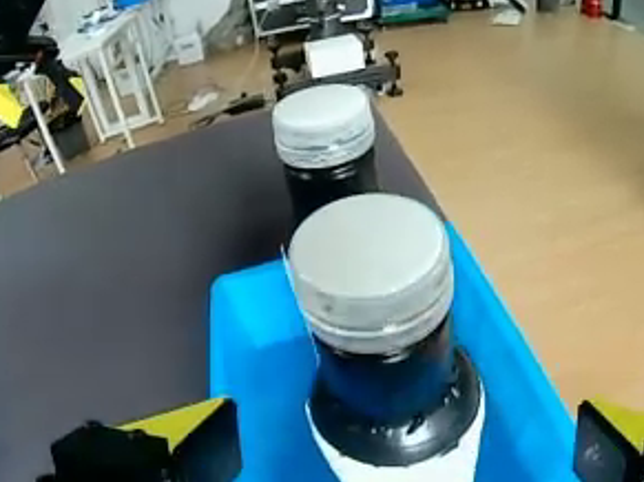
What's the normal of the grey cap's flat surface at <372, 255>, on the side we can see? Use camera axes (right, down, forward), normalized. [-0.17, -0.71, -0.68]
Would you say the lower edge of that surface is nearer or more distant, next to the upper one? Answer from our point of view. nearer
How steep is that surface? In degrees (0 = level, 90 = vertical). 4 degrees
